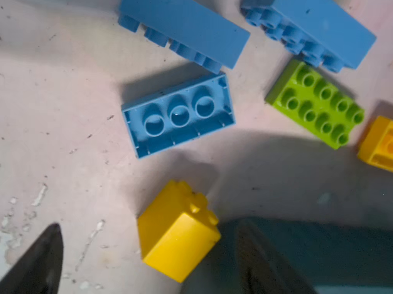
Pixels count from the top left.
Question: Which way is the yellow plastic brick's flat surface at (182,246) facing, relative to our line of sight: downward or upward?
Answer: Downward

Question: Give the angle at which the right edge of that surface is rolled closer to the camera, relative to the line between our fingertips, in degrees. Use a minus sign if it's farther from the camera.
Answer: -7

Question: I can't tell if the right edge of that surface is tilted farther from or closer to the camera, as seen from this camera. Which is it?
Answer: Farther from the camera

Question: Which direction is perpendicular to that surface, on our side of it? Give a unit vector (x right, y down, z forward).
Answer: (0.29, 0.49, -0.82)

